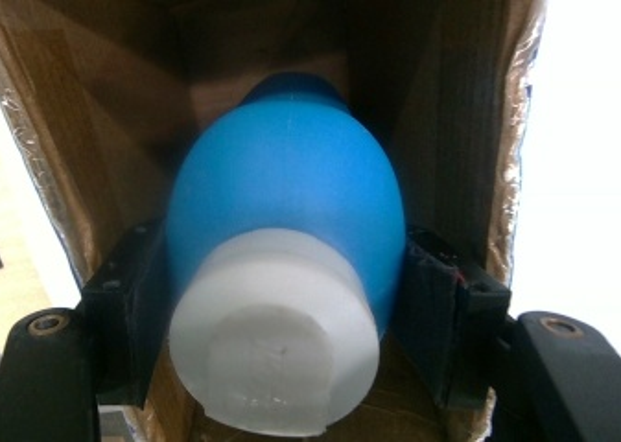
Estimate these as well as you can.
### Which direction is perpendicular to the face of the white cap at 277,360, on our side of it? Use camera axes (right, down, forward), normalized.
[0.05, 0.32, -0.95]

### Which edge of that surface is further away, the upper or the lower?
The lower edge.

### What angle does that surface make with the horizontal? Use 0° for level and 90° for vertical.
4°.

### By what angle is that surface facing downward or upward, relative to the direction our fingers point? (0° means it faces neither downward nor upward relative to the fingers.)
Downward by 1°.

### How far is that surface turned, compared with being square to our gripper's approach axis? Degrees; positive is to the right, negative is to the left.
-7

